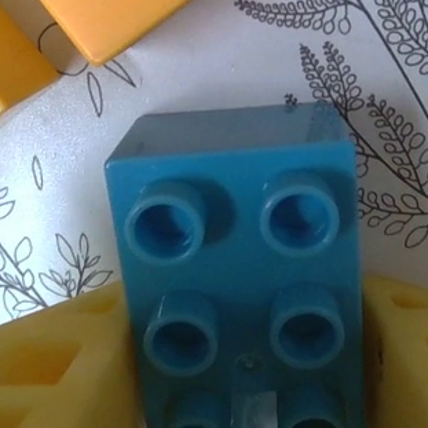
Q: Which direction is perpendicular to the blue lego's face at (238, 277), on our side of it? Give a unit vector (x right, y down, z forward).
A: x=-0.05, y=0.43, z=-0.90
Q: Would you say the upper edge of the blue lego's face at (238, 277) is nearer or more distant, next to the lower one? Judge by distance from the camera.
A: Nearer.
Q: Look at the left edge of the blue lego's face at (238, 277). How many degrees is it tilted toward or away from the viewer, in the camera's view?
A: 0°.
